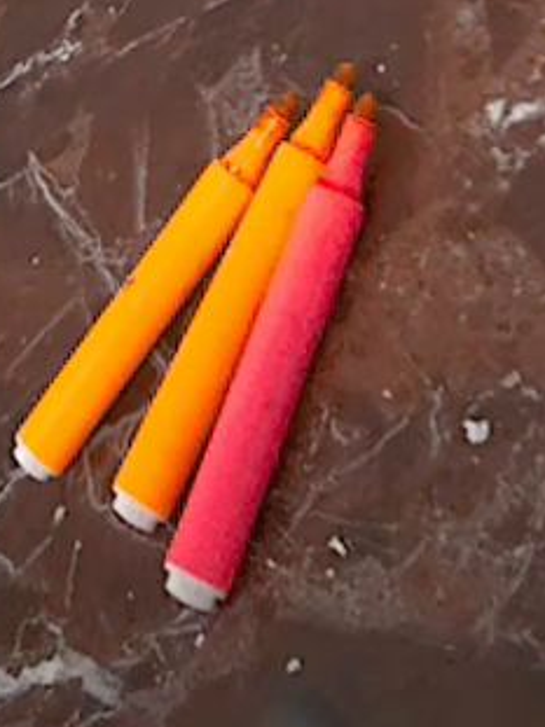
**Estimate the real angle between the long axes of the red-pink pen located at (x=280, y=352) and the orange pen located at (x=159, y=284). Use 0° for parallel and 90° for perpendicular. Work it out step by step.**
Ends: upper (x=370, y=113); lower (x=185, y=604)
Axis, lower to upper (right, down, forward): (0.40, -0.91, 0.10)
Other ends: upper (x=290, y=101); lower (x=24, y=472)
Other axis, lower to upper: (0.62, -0.76, -0.22)
Result: 24°.

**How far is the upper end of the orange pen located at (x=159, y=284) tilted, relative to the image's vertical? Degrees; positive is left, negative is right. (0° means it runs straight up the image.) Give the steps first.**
Ends: upper (x=290, y=101); lower (x=24, y=472)
Result: -36

